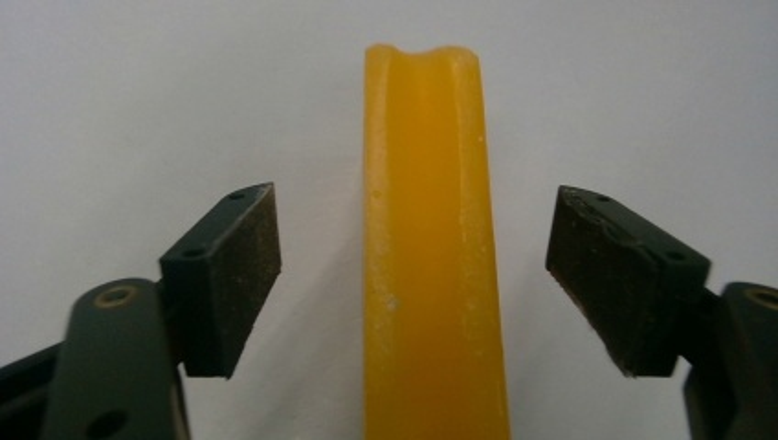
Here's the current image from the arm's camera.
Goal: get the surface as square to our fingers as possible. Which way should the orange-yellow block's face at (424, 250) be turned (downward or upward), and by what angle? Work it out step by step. Normal (right, down, forward): [0.00, -0.24, -0.97]
Fingers: [0.00, -0.30, 0.95]
Result: turn it 32 deg downward
